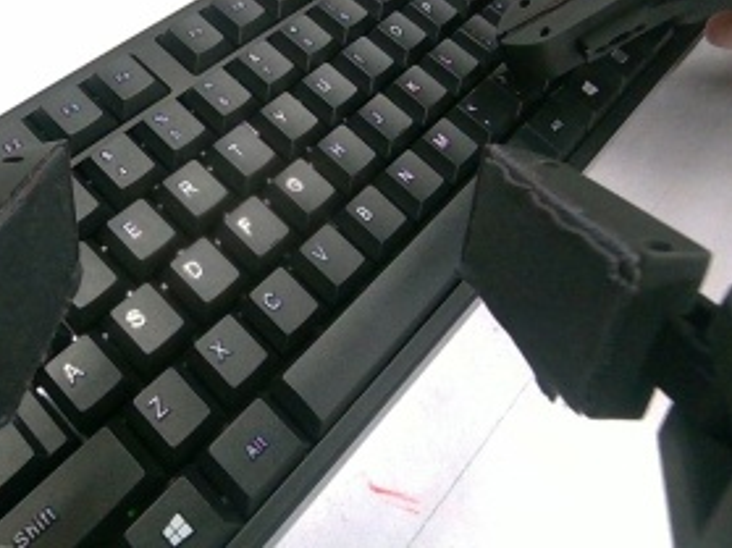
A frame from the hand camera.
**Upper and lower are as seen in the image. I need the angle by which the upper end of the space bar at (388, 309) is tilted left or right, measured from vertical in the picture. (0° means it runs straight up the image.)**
Right by 40°

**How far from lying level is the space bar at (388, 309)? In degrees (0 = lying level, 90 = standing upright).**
1°

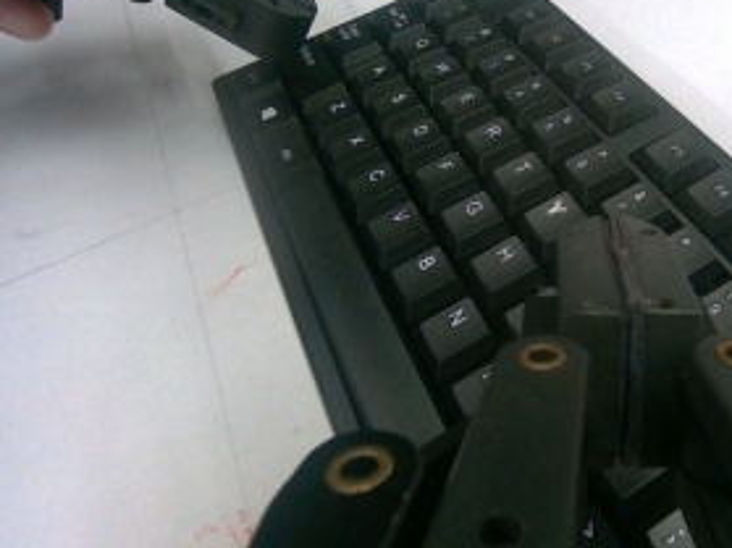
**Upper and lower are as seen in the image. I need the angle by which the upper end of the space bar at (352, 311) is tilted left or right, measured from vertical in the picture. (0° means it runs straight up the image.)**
Left by 24°

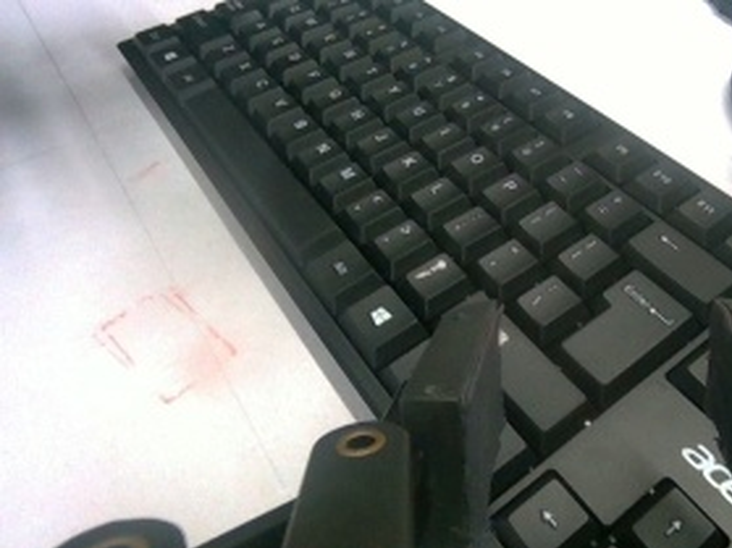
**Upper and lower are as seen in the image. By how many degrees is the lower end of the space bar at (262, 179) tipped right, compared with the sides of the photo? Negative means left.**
39

